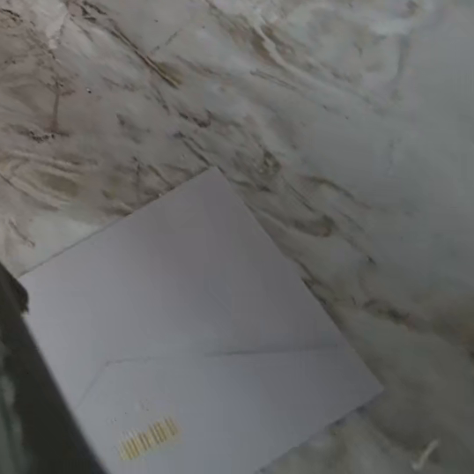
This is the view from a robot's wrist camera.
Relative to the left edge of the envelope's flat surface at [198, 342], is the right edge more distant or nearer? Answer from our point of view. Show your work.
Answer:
Normal (right, down, forward): (0.27, -0.24, -0.93)
Result: More distant.
